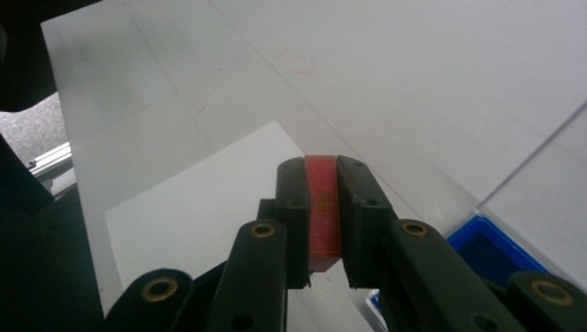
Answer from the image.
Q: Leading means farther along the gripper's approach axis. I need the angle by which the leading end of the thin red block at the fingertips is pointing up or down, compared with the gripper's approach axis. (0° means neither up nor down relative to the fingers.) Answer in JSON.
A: {"direction": "up", "degrees": 41}
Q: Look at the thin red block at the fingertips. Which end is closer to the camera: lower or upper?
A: lower
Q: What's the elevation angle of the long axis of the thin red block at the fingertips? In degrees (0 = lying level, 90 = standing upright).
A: 2 degrees
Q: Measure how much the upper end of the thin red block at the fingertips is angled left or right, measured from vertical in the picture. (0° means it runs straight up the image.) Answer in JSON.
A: {"direction": "left", "degrees": 4}
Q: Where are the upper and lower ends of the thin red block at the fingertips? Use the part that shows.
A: (x=320, y=154) and (x=328, y=271)
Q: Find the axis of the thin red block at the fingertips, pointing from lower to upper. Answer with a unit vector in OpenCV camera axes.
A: x=-0.01, y=-0.85, z=0.53
